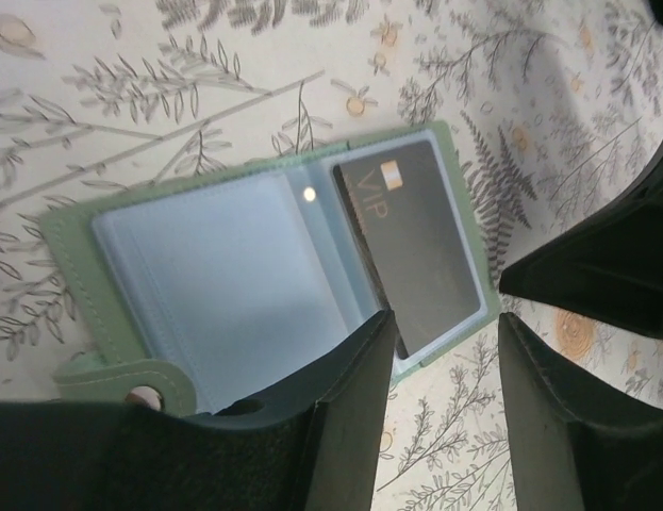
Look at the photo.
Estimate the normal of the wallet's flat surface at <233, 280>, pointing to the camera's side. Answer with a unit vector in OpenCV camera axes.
(0.35, -0.12, -0.93)
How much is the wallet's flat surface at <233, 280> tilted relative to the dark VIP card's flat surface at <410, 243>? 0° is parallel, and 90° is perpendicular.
8°
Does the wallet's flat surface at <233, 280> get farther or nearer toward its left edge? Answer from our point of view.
Nearer
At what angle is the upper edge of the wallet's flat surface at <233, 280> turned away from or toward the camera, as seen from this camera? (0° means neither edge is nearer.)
Away by 4°
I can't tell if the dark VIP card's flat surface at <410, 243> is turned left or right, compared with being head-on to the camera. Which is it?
Right
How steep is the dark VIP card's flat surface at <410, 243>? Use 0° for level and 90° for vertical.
2°
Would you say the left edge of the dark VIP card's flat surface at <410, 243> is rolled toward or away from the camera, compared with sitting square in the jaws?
Toward
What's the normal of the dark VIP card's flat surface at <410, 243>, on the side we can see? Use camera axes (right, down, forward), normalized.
(0.47, -0.06, -0.88)
